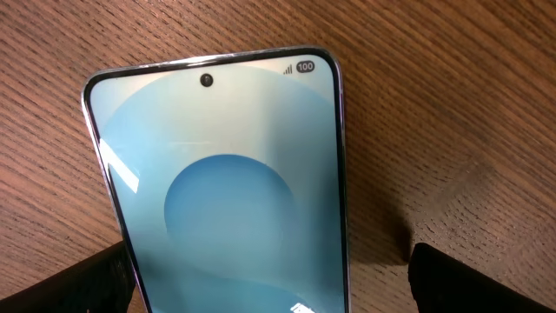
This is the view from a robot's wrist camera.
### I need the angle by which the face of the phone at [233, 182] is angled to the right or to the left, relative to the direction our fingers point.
0°

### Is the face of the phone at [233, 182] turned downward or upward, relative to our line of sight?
Down

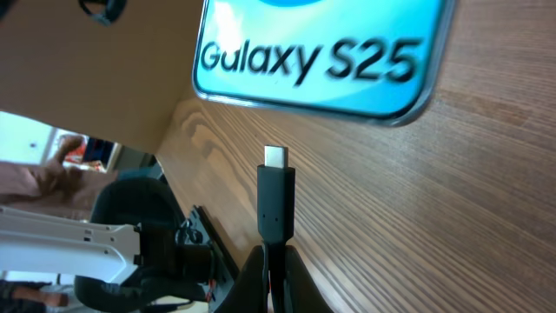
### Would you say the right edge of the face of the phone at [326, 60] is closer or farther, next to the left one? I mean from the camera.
Closer

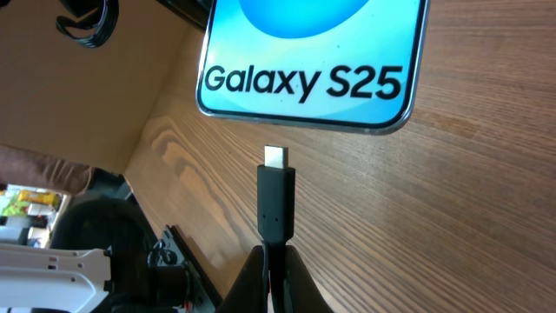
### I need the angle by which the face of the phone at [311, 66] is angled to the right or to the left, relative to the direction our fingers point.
27° left

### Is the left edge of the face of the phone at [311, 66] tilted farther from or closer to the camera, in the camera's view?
Farther

